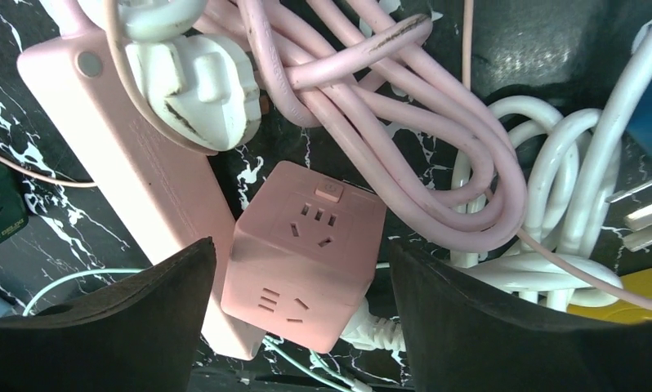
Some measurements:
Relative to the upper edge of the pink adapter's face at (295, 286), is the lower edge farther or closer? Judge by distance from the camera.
Farther
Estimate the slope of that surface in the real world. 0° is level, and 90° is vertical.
3°
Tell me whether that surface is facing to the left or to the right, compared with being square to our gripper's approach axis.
Left
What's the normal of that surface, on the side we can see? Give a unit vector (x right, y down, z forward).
[-0.21, 0.51, -0.83]
